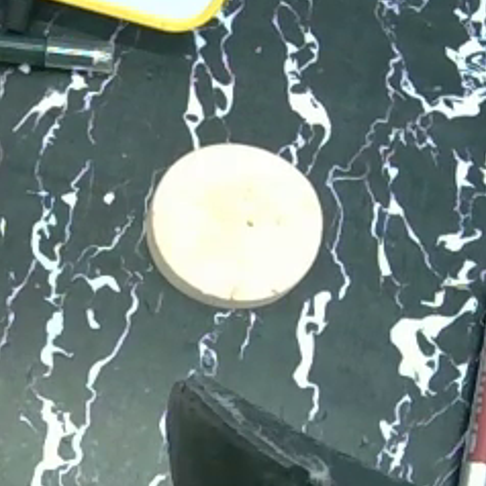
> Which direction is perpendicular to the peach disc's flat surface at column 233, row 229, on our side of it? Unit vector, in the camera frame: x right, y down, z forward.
x=0.21, y=-0.31, z=-0.93
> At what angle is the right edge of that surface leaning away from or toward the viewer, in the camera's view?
Away by 12 deg
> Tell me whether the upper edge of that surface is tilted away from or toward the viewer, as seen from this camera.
Away
